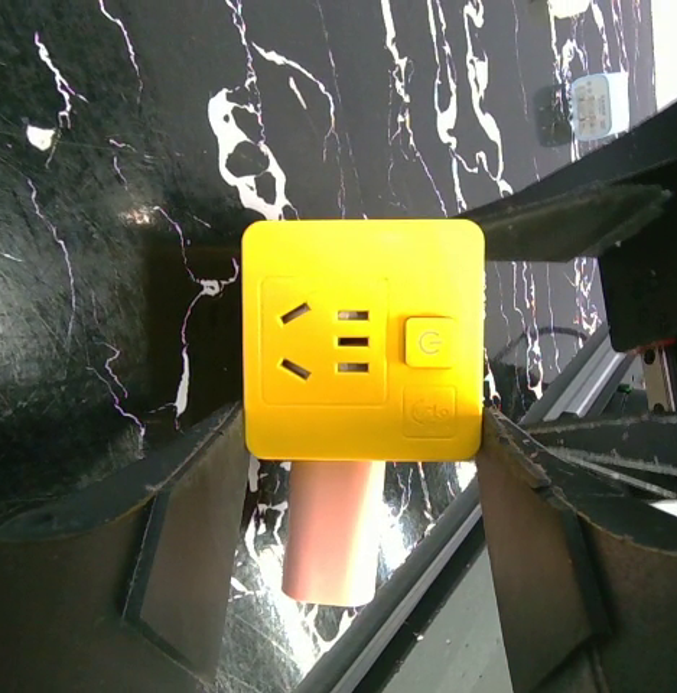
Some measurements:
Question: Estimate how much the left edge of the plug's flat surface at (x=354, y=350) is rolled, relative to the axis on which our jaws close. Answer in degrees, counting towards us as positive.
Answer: -2

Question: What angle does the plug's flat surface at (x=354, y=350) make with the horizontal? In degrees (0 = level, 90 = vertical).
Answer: 52°.

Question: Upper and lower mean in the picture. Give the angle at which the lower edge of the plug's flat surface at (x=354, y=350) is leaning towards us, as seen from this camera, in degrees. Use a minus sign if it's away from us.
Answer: -3

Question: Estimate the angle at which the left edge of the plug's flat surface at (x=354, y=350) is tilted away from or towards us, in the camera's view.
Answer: Away from us by 3°.

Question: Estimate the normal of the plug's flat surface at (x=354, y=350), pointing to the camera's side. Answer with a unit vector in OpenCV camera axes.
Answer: x=-0.08, y=0.05, z=-1.00

